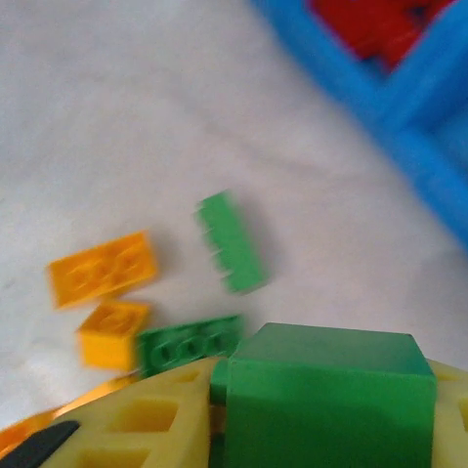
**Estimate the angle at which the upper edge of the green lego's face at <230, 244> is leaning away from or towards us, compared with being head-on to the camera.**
Away from us by 14 degrees.

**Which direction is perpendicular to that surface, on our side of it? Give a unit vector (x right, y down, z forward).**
(-0.15, -0.26, -0.95)

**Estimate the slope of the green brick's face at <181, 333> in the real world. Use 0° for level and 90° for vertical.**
3 degrees.

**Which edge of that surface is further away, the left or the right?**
The left edge.

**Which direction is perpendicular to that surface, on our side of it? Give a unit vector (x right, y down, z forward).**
(-0.12, -0.29, -0.95)

